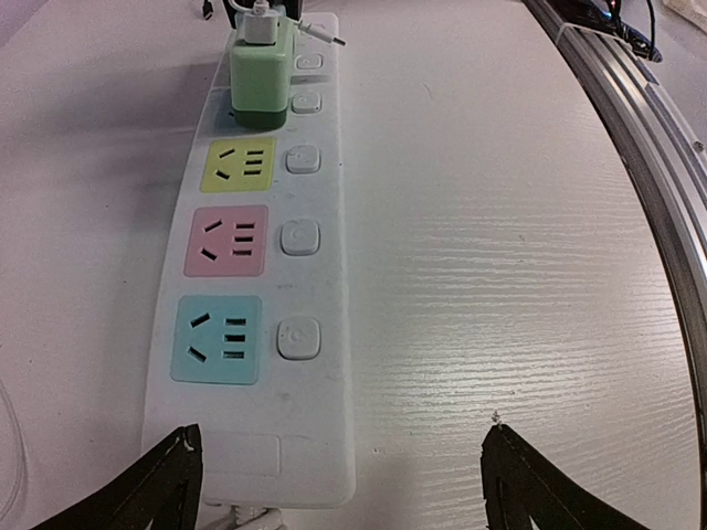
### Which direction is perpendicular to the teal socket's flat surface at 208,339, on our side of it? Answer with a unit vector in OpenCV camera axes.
[0.03, -0.43, -0.90]

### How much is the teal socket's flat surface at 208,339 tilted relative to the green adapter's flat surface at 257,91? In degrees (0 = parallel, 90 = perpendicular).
89 degrees.

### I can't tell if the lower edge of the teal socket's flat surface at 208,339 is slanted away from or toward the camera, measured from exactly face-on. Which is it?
Toward.

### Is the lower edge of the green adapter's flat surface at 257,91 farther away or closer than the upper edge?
Farther away.

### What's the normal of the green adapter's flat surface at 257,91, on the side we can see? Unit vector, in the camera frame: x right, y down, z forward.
[0.06, 0.89, -0.45]

